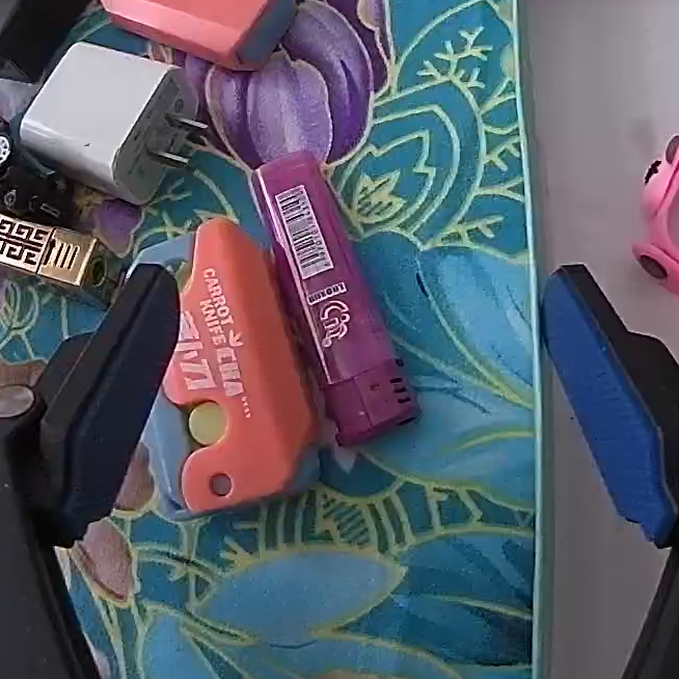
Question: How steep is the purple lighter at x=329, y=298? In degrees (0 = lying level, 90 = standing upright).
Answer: 3°

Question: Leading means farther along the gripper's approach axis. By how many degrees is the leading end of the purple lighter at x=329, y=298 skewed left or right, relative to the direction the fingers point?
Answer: Left by 22°

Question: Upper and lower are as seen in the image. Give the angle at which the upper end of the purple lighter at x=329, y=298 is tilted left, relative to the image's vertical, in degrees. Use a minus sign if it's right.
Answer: 18

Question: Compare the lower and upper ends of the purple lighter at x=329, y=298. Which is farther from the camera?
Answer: The upper end

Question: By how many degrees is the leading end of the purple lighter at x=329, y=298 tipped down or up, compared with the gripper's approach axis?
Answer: Up by 35°

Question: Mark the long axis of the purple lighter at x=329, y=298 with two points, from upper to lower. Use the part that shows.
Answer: x=283, y=156 and x=377, y=438

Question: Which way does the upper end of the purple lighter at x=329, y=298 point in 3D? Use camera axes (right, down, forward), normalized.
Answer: x=-0.30, y=-0.90, z=0.32

